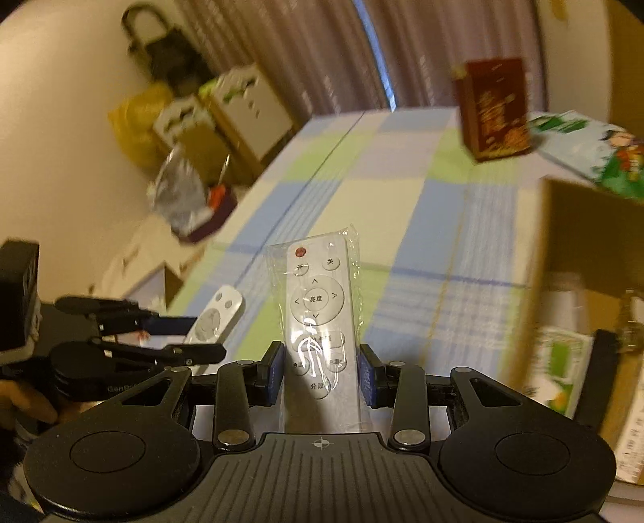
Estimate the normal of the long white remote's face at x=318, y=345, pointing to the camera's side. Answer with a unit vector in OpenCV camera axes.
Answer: x=-0.21, y=-0.48, z=-0.85
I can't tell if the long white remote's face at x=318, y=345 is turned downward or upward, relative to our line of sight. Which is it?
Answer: up
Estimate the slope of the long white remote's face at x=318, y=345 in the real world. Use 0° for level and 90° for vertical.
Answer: 16 degrees
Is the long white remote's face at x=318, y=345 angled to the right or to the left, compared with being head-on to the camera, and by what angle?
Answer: left by 13 degrees
